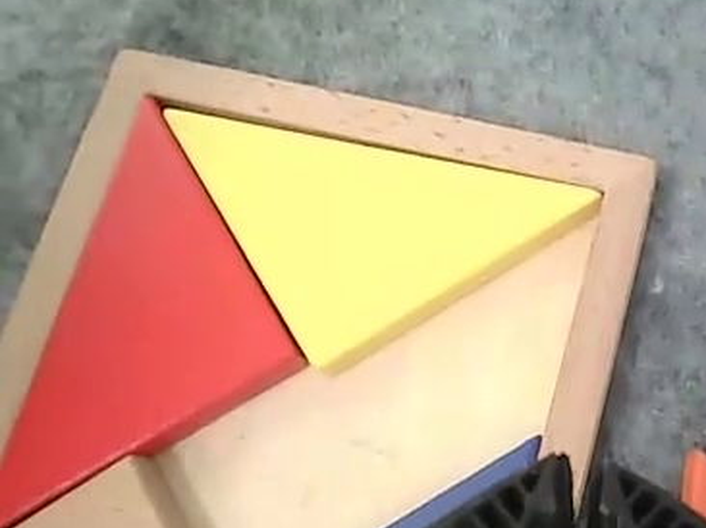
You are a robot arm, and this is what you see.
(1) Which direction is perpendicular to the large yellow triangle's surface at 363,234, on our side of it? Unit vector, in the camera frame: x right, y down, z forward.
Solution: (-0.25, -0.30, -0.92)
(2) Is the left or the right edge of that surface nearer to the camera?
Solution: the right edge
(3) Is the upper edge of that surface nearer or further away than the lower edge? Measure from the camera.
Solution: further away
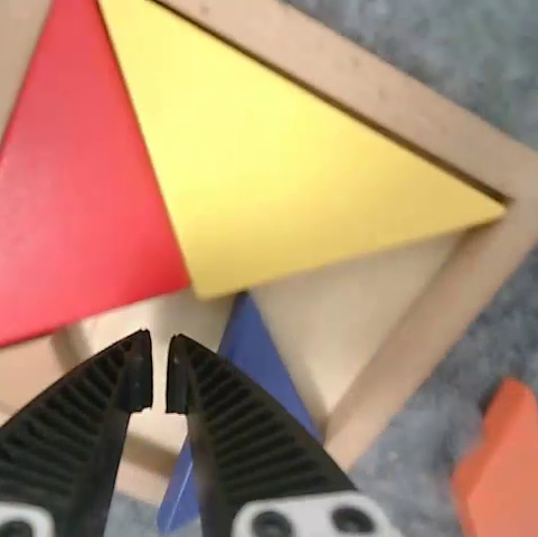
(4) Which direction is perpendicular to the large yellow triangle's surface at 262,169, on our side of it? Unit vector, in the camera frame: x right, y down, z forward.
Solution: (0.13, 0.37, -0.92)
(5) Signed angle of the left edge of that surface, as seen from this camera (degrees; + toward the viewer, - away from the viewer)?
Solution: 7
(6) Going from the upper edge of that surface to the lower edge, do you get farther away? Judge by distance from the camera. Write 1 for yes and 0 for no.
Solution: 1
